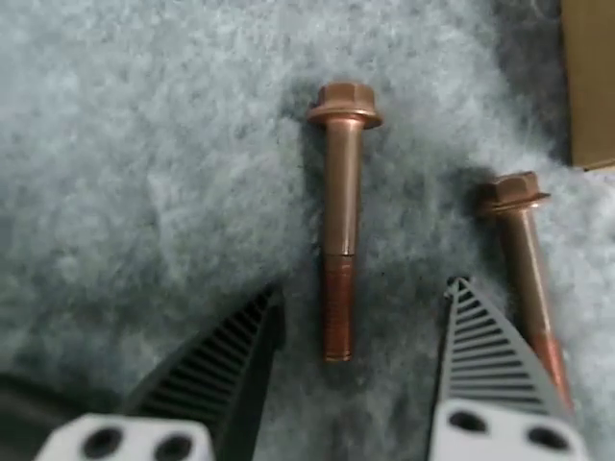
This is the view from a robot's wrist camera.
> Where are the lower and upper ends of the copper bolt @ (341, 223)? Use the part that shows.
(334, 361) and (347, 83)
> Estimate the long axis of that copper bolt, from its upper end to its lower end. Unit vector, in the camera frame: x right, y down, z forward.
x=-0.05, y=1.00, z=-0.04
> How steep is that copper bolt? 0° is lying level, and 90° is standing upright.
4°
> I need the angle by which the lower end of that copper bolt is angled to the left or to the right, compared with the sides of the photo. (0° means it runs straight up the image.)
to the left by 3°
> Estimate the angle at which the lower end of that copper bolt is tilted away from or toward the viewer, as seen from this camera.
toward the viewer by 4°
